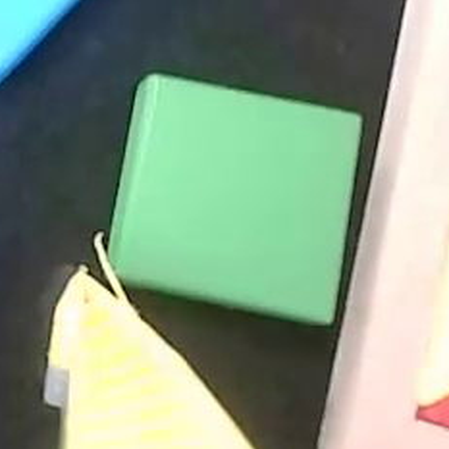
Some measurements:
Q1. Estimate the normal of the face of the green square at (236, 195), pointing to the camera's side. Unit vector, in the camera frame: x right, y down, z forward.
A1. x=0.33, y=-0.08, z=-0.94

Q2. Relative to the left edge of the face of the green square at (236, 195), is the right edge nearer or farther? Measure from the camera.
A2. Farther

